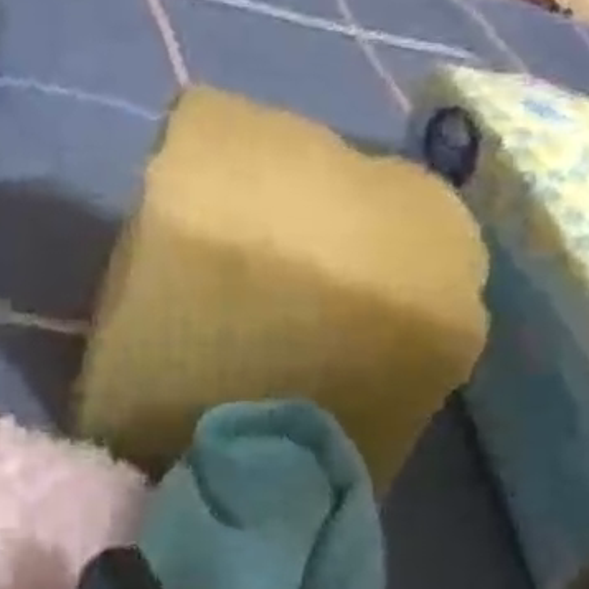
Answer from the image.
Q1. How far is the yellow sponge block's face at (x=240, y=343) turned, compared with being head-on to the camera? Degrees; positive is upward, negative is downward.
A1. -38

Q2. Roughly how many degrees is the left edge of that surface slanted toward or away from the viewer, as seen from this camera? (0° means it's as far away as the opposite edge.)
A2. Away by 3°.

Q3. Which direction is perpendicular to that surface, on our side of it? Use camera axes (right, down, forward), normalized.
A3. (0.00, 0.57, -0.82)

